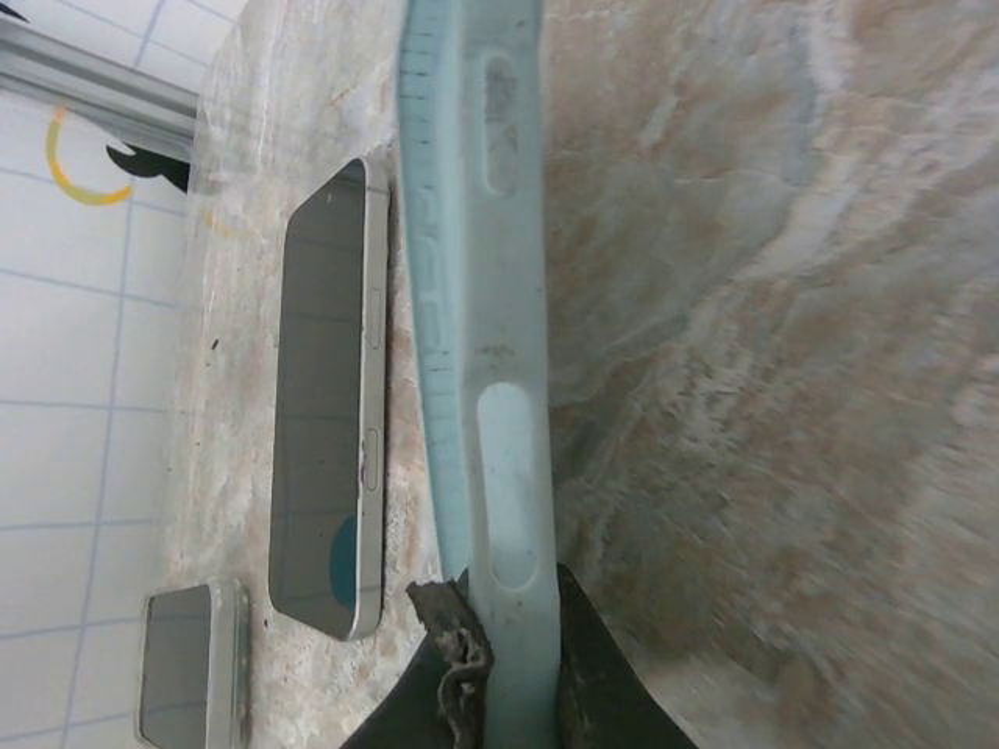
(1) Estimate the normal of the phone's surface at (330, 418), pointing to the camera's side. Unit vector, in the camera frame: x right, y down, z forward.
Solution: x=-0.76, y=-0.10, z=-0.64
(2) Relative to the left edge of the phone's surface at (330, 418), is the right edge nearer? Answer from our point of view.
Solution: yes
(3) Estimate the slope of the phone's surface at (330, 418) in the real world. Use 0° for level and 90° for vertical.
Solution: 1°
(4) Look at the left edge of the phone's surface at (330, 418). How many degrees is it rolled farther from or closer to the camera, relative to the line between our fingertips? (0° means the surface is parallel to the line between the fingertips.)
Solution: 48° farther from the camera
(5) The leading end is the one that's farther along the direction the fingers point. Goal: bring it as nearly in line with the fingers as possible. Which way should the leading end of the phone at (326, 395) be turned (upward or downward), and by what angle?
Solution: turn it 55° downward
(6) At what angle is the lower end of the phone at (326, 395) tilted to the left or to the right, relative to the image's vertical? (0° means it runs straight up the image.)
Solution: 2° to the left
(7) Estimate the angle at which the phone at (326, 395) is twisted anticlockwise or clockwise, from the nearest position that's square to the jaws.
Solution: 0°
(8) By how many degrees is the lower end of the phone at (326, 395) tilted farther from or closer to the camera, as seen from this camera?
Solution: 8° closer to the camera
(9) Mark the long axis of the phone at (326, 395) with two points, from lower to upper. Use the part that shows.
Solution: (317, 641) and (337, 156)
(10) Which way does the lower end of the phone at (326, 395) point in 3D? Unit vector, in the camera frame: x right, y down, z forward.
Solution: x=0.00, y=0.99, z=-0.15
